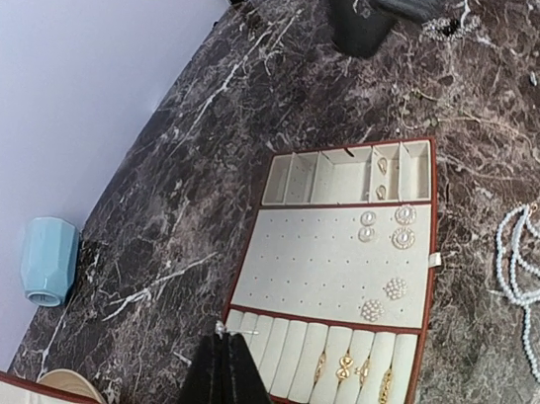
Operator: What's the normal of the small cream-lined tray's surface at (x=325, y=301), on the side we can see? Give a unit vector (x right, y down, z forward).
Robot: [-0.45, -0.48, -0.75]
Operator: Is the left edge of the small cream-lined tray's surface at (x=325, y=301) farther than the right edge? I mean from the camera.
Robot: yes
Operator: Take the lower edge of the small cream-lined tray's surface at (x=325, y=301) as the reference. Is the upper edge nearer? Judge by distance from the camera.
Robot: no
